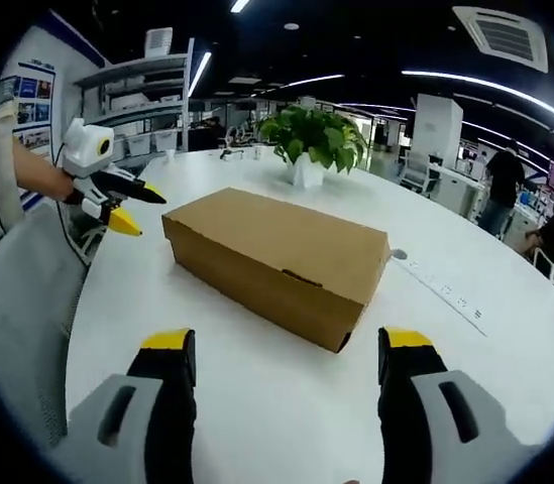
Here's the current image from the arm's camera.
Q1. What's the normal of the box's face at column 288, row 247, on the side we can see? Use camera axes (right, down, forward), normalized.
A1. [0.04, -0.85, -0.53]

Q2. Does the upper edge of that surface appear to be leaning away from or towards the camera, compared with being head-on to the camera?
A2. Away.

